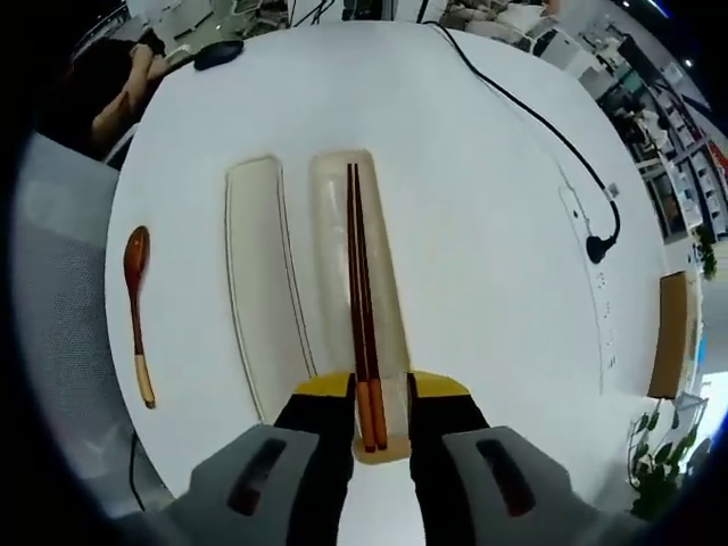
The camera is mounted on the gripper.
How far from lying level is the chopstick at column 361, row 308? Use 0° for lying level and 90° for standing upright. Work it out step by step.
Ends: upper column 351, row 164; lower column 376, row 450
Axis, lower to upper (right, down, forward): [-0.08, -0.97, 0.21]
Up: [0.07, -0.19, -0.98]
Result: 1 degree

